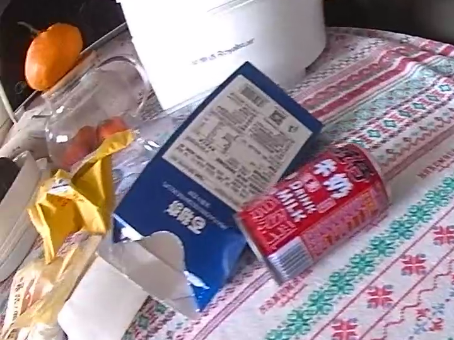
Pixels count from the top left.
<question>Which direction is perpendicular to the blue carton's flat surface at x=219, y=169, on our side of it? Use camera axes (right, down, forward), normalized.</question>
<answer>x=0.21, y=-0.44, z=-0.87</answer>
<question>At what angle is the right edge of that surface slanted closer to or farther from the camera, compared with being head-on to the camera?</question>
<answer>13° farther</answer>
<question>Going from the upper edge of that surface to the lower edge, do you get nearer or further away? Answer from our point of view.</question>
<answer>nearer</answer>
